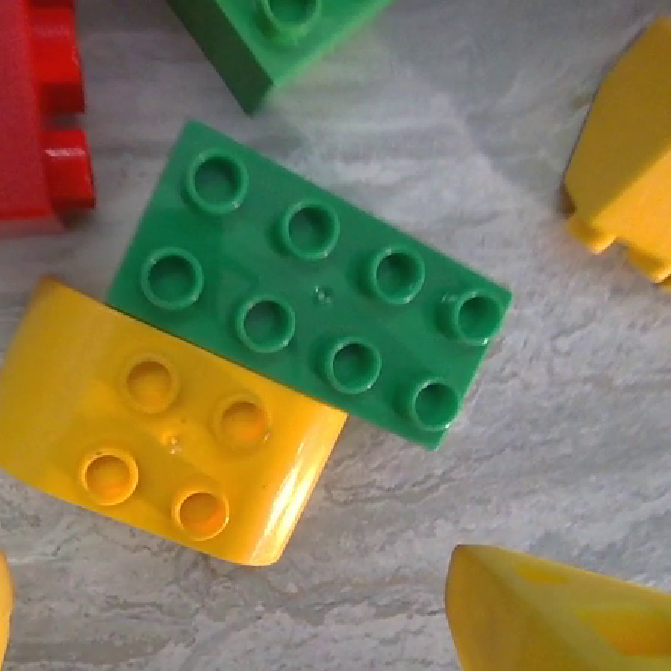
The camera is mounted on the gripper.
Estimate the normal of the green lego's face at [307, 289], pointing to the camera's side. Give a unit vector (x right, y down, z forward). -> [0.31, 0.11, -0.94]
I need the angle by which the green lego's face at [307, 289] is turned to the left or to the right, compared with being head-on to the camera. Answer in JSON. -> {"direction": "right", "degrees": 15}
